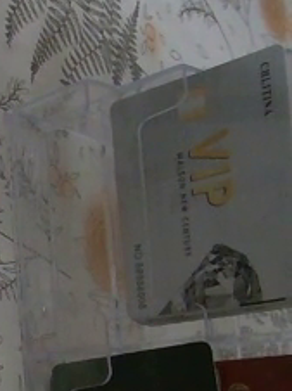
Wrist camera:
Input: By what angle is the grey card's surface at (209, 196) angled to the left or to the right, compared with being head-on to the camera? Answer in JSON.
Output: {"direction": "left", "degrees": 10}
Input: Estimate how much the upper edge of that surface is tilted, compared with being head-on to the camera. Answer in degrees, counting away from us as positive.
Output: 9
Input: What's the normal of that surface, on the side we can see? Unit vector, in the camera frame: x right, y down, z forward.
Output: x=-0.24, y=-0.16, z=-0.96
